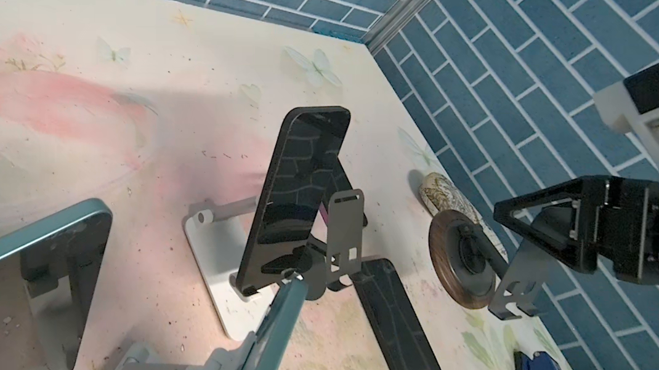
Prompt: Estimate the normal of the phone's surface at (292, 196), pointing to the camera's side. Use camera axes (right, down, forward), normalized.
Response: x=0.68, y=0.51, z=-0.53

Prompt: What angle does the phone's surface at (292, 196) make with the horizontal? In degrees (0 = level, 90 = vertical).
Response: 61°

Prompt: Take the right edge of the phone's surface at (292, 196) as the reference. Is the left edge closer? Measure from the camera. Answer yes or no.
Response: yes

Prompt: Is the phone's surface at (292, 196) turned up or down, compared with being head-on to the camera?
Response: down

